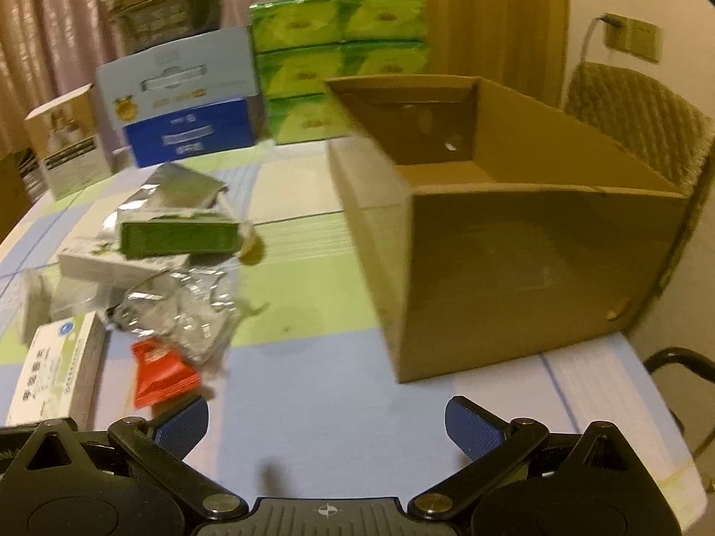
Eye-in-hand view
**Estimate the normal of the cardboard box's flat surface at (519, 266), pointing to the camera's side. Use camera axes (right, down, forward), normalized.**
x=0.18, y=0.62, z=-0.76

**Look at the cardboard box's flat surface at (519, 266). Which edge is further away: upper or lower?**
Lower

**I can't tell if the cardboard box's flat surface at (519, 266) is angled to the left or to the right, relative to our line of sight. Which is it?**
Right

